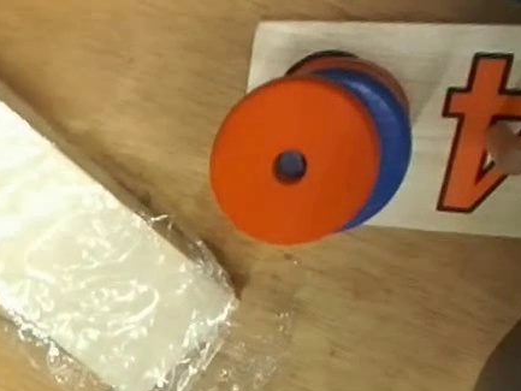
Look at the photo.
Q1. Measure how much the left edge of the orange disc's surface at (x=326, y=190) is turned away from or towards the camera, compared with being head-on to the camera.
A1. 3 degrees away from the camera.

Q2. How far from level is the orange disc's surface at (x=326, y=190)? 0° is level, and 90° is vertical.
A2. 6 degrees.

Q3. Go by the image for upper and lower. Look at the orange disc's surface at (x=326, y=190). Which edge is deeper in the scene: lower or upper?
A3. The lower edge.

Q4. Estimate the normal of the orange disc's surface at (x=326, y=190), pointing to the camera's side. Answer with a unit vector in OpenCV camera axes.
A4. (-0.12, 0.29, -0.95)

